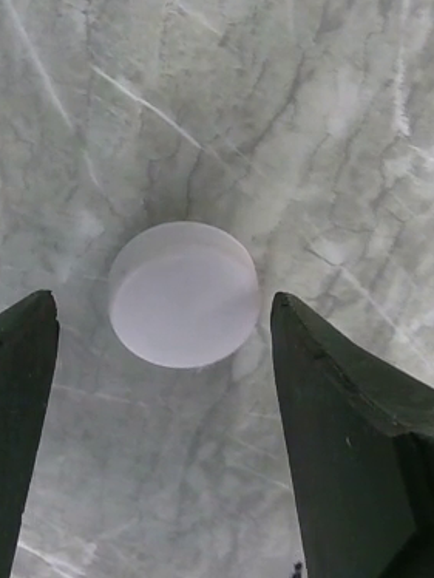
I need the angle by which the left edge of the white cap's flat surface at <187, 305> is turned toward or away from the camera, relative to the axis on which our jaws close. 3 deg toward.
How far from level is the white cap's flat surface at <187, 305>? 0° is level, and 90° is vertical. 4 deg.
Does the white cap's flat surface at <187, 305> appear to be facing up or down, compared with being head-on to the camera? Down.
